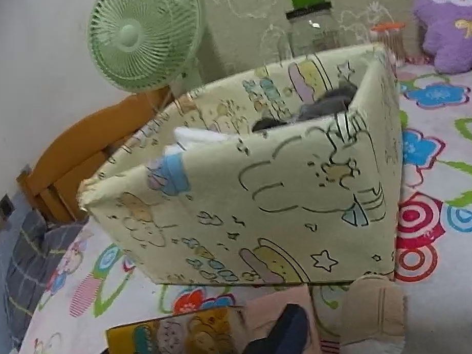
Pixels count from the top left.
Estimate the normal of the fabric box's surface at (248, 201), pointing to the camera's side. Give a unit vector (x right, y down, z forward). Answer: [-0.37, 0.59, -0.71]
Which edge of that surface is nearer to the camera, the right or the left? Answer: right
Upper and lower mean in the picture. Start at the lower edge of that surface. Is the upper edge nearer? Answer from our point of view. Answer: yep
